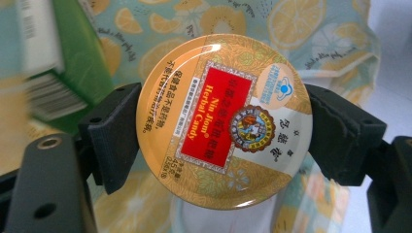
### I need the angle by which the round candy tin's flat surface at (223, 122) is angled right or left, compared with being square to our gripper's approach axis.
1° left

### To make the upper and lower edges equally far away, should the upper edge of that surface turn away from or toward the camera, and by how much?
turn it 1° toward the camera

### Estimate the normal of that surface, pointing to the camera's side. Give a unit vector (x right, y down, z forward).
(-0.02, -0.06, -1.00)

